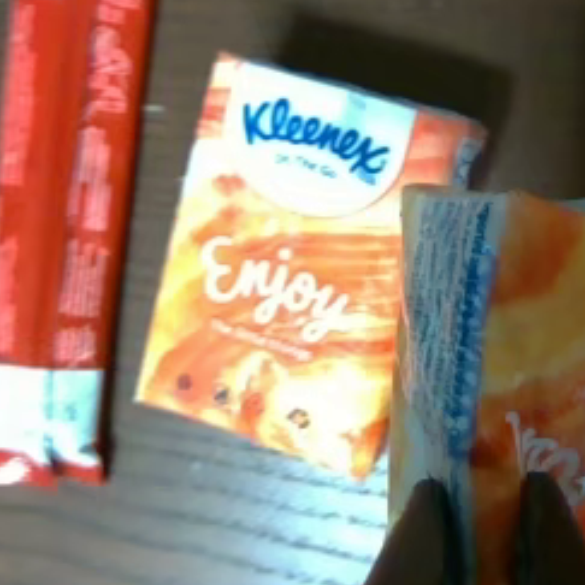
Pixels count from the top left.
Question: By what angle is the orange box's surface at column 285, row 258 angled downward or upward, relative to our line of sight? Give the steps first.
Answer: Normal (right, down, forward): x=-0.34, y=0.14, z=-0.93
Result: Downward by 6 deg.

